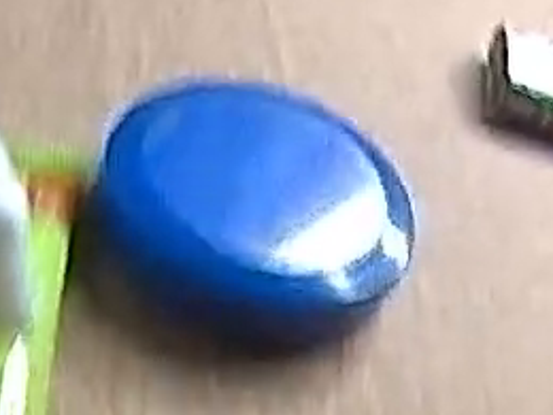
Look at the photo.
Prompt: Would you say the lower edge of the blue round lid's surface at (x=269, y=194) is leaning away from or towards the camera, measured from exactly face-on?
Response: towards

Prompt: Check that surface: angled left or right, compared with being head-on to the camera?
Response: right

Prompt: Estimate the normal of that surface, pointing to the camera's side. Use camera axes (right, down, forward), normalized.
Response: [0.29, -0.67, -0.68]

